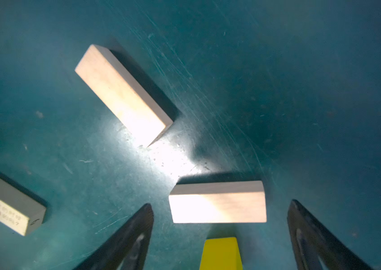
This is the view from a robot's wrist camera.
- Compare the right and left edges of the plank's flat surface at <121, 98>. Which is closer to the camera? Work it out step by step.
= Normal (right, down, forward): [-0.29, 0.27, -0.92]
Result: the right edge
